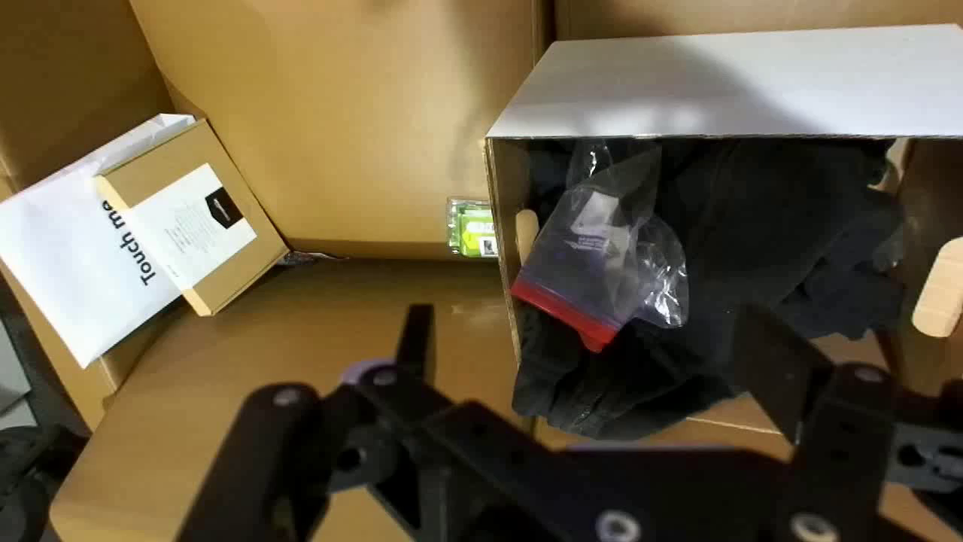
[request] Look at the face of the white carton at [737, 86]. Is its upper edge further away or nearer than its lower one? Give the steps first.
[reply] Normal (right, down, forward): x=-0.14, y=-0.80, z=-0.58
Result: further away
